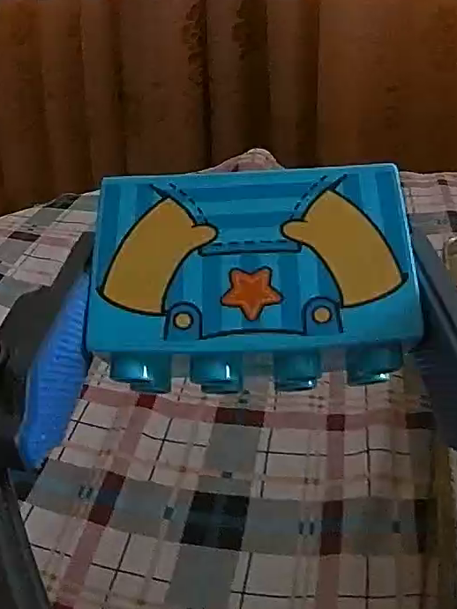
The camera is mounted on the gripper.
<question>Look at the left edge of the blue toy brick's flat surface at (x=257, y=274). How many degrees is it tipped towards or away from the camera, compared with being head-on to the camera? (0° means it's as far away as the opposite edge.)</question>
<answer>3 degrees away</answer>
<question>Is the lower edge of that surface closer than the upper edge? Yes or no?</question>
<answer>yes</answer>
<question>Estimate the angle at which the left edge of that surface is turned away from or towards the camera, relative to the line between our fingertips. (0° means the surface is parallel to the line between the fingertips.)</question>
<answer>3 degrees away</answer>
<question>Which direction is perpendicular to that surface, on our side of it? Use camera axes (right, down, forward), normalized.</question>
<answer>(-0.09, -0.28, -0.96)</answer>
